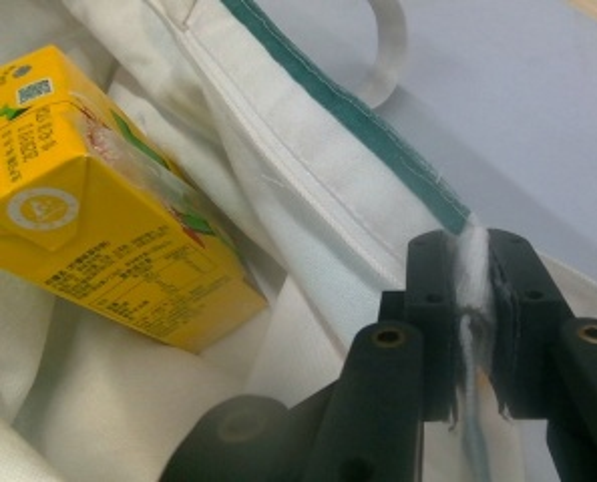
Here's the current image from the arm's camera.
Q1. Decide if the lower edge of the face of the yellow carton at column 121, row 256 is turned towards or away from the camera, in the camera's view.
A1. away

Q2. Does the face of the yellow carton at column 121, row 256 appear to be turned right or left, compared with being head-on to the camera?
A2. right

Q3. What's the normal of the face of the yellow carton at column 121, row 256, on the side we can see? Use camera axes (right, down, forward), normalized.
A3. [0.42, 0.66, -0.61]

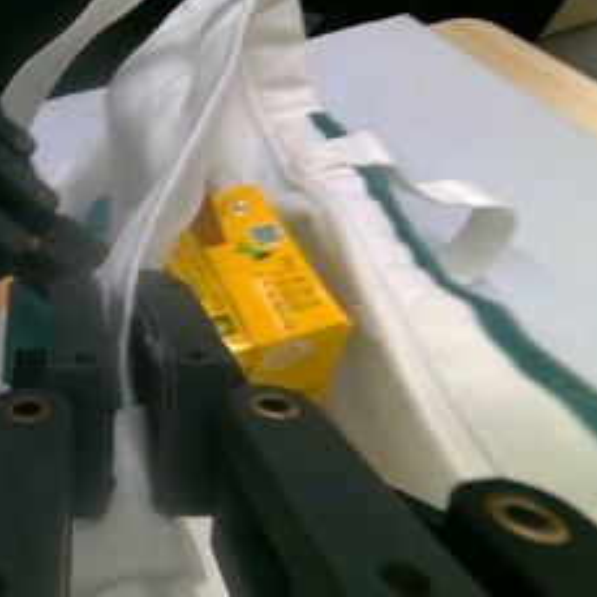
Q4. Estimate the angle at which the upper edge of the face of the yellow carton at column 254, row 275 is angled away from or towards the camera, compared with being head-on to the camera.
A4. away by 41 deg

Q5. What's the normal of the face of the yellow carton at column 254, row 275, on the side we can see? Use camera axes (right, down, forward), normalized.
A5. [0.11, -0.63, -0.77]

